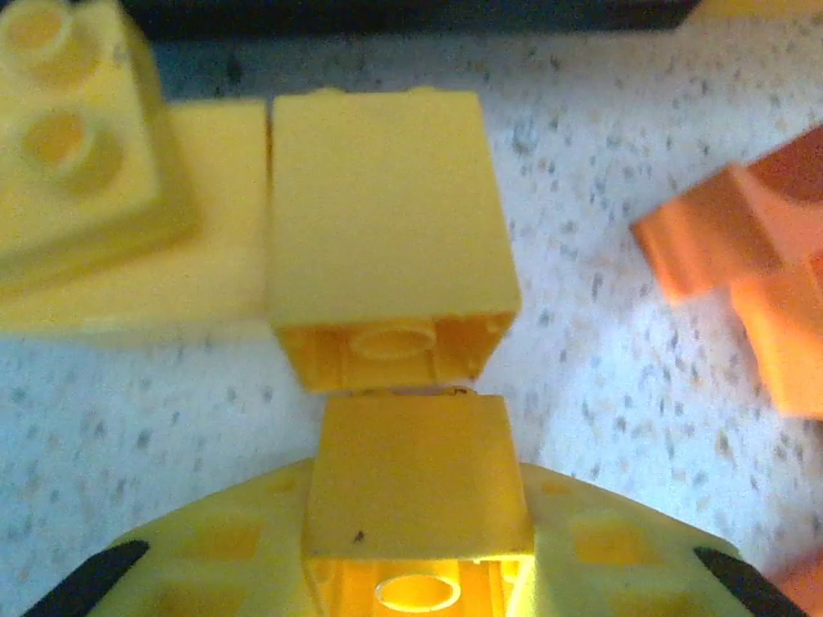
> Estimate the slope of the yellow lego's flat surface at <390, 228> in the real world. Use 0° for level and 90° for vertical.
12°
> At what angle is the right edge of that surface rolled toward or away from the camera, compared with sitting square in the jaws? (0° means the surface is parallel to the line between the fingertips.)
away from the camera by 3°
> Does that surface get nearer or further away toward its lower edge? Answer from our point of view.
nearer
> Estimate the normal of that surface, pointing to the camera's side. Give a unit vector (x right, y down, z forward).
[0.03, -0.33, -0.94]
